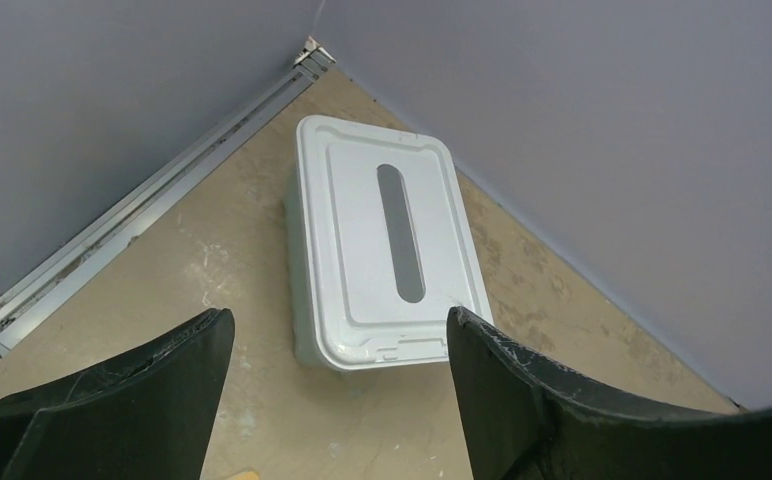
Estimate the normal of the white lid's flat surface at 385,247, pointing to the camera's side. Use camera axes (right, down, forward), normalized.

x=0.50, y=-0.40, z=-0.77

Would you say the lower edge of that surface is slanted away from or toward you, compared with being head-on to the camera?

toward me

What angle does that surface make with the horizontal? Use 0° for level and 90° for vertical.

2 degrees

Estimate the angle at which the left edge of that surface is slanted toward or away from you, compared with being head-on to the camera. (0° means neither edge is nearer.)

toward me by 33 degrees

